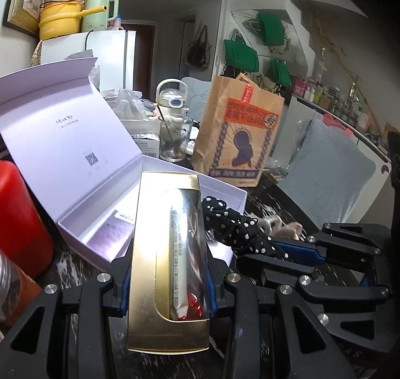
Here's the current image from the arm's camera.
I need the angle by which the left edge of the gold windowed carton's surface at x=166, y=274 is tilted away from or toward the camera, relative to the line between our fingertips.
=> 4° toward the camera
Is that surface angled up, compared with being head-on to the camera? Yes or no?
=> Yes
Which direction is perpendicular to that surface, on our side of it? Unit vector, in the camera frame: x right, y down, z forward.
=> [0.24, -0.60, -0.76]
